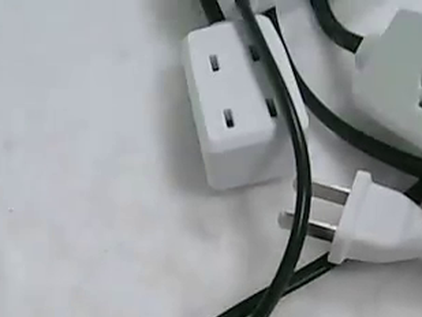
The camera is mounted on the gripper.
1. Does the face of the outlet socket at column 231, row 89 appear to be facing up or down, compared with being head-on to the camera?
Up.
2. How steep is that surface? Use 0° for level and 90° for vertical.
5 degrees.
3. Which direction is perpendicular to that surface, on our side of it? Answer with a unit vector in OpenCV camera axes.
(-0.11, -0.57, -0.82)
